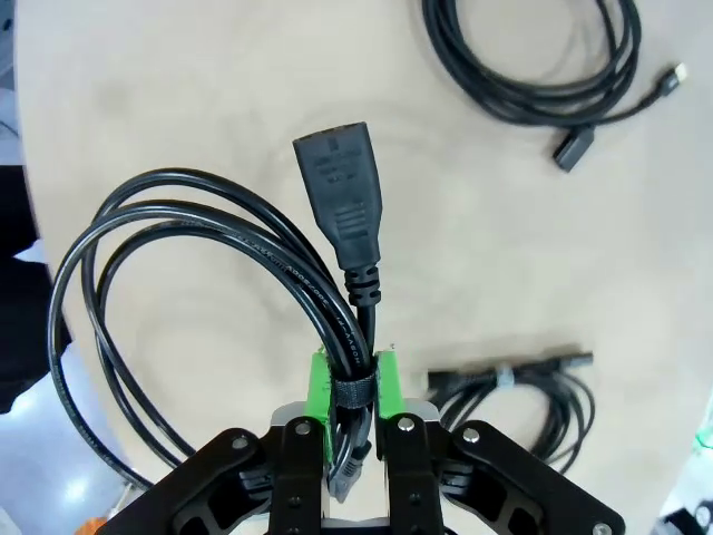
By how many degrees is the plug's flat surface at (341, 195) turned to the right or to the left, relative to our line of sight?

To the right by 2 degrees

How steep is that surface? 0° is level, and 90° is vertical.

7 degrees

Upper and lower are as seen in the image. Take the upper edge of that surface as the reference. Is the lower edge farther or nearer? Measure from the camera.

Farther

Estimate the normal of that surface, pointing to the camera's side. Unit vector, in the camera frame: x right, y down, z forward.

(0.08, 0.36, -0.93)

